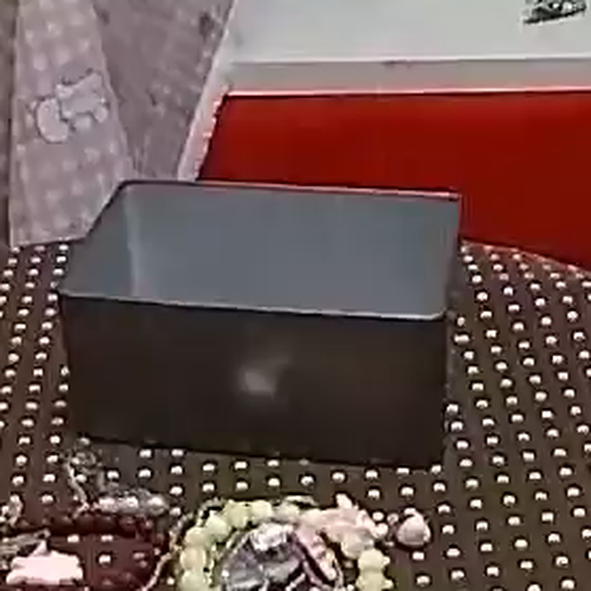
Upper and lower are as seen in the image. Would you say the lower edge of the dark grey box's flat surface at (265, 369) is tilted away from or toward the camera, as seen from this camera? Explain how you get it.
Normal (right, down, forward): x=-0.16, y=0.53, z=-0.84
Result: Away.
